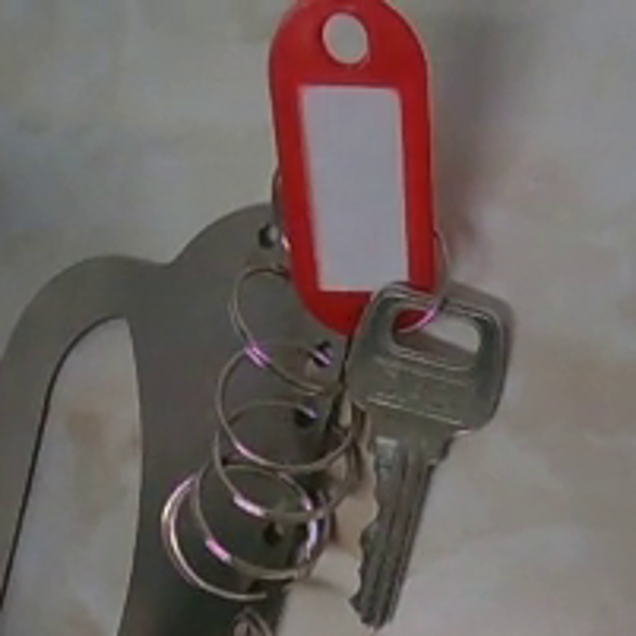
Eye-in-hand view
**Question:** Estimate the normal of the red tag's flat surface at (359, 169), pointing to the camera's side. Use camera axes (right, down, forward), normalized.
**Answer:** x=-0.16, y=0.41, z=-0.90

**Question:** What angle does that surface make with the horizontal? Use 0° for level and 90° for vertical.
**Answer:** 48 deg.

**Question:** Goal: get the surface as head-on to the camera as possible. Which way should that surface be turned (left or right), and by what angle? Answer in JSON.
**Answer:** {"turn": "right", "degrees": 8}

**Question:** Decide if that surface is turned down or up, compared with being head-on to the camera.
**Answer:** Down.

